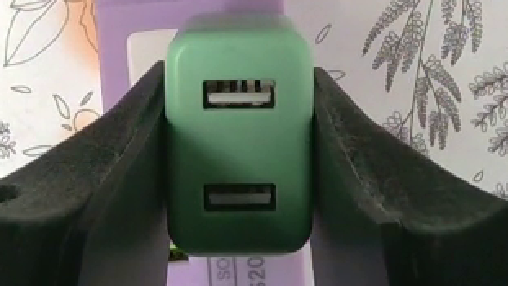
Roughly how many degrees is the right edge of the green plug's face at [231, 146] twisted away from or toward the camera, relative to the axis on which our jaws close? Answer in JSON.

{"direction": "toward", "degrees": 1}

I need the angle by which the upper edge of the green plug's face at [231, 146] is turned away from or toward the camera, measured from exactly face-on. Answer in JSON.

{"direction": "toward", "degrees": 14}

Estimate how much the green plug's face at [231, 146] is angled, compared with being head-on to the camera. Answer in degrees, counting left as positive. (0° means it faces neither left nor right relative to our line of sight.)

3

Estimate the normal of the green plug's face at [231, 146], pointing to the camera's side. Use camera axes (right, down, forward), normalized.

[-0.01, 0.23, -0.97]

